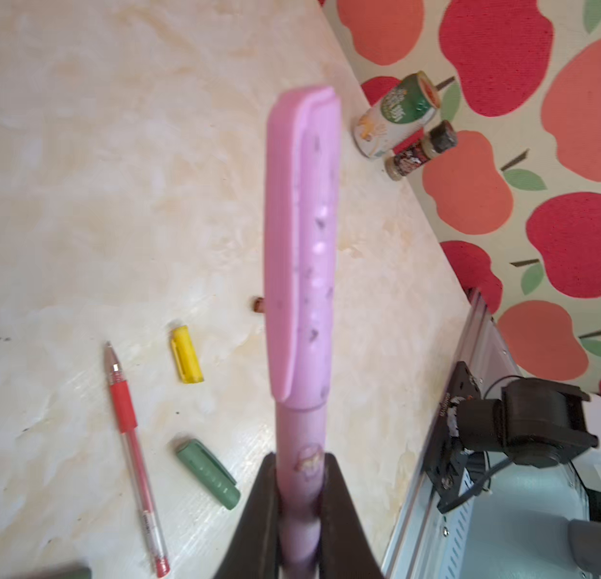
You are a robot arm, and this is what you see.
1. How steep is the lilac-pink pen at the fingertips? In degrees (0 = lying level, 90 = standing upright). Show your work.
Ends: upper (299,86); lower (300,575)
Axis, lower to upper (right, down, forward): (0.00, -0.95, -0.33)
Up: (0.65, -0.27, -0.72)
Result: 29°
